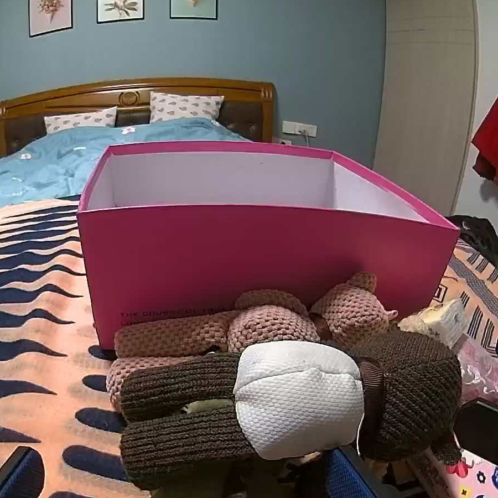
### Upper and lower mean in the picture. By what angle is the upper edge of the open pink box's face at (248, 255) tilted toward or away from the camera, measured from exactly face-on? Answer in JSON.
{"direction": "toward", "degrees": 30}

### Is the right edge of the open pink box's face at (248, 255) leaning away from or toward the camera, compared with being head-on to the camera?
away

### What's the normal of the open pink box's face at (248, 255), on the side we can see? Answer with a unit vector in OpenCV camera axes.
(0.26, 0.47, -0.84)

